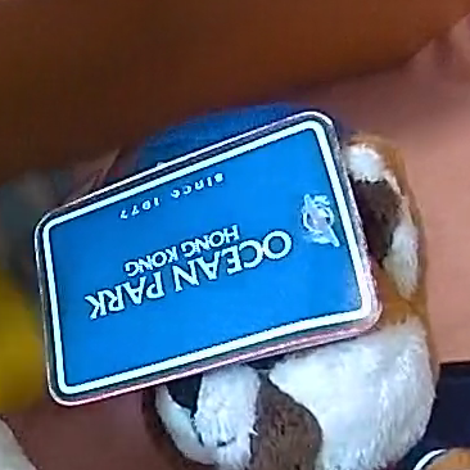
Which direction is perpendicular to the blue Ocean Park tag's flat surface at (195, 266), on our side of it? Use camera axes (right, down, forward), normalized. (-0.43, -0.31, -0.85)
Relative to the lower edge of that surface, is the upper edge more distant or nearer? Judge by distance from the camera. more distant
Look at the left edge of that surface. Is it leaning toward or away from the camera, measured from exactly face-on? away
